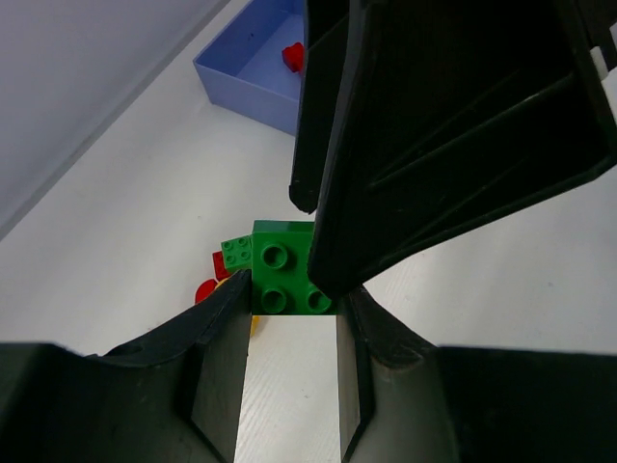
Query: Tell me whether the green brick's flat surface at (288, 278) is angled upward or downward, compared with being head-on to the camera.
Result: down
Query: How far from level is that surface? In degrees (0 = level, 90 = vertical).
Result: 37 degrees
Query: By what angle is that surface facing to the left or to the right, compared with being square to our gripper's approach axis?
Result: 3 degrees right
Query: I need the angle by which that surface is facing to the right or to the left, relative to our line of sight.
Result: 0 degrees
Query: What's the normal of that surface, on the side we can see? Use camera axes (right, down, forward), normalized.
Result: [0.05, 0.17, -0.98]
